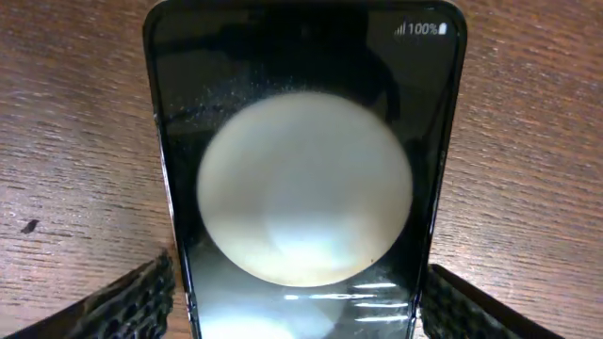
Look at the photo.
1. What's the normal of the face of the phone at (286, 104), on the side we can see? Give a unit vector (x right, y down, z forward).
(0.01, 0.26, -0.97)
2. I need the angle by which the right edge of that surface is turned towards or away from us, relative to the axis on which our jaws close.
Away by 1°
